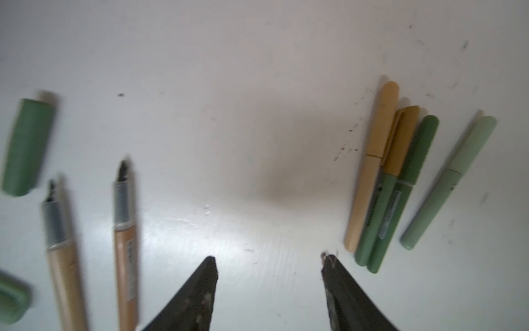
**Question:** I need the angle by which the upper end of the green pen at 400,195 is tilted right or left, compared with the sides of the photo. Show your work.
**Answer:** Ends: upper 432,115; lower 371,271
Result: right by 21°

